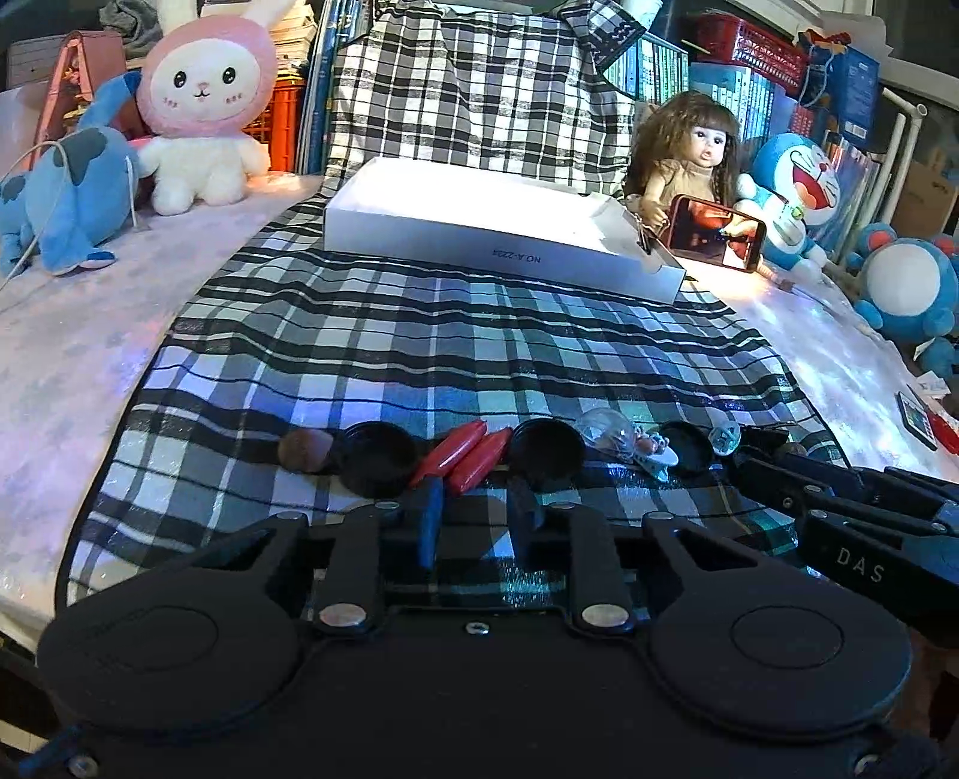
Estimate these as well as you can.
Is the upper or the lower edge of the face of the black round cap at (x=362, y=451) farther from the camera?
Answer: upper
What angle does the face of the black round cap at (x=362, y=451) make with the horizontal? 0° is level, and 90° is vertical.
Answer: 10 deg
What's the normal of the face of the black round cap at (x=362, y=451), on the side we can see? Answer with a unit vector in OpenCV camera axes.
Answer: [0.17, -0.64, -0.75]
